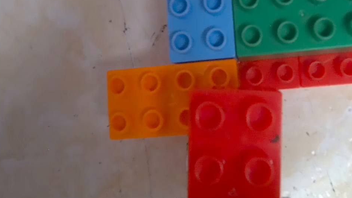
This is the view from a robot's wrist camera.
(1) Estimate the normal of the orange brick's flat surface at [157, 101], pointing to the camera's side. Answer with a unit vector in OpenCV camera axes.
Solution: x=-0.26, y=0.07, z=-0.96
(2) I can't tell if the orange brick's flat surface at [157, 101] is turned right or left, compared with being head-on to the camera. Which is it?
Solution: left
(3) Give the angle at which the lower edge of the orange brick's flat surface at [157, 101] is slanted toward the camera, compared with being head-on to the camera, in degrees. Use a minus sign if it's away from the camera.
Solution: -5
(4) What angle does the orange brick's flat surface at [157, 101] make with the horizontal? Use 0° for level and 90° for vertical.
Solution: 2 degrees
